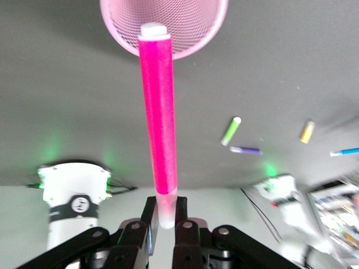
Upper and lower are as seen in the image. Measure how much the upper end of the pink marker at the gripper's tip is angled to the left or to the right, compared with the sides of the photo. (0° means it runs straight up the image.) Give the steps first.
Ends: upper (x=153, y=23); lower (x=169, y=228)
Result: Left by 4 degrees.
